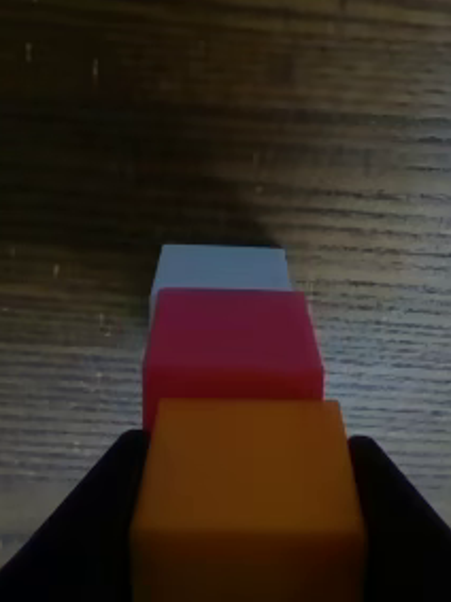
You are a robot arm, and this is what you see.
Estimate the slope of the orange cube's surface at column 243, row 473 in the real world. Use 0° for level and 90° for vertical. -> 79 deg
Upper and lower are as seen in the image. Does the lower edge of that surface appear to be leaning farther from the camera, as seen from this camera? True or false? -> false
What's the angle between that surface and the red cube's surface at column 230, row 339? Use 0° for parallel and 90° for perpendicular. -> 4 deg
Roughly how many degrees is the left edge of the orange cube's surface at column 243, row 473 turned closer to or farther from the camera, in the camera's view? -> 1 deg closer
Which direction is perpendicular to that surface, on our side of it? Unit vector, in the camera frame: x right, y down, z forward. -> [0.01, -0.83, -0.56]
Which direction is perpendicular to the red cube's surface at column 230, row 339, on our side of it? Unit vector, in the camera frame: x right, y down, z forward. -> [0.01, -0.86, -0.50]
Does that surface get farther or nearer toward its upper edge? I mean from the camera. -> farther
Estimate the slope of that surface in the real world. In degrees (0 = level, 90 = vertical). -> 83 deg
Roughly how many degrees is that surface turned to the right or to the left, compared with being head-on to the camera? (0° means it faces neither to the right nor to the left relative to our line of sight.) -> 1 deg right
